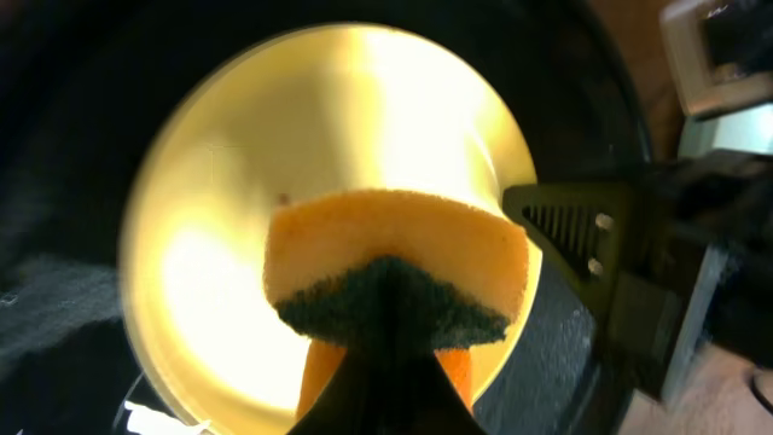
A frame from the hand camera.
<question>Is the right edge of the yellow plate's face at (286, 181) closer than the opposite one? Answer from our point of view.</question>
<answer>no</answer>
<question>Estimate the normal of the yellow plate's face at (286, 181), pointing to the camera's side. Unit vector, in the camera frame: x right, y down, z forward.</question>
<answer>(0.40, 0.15, -0.90)</answer>
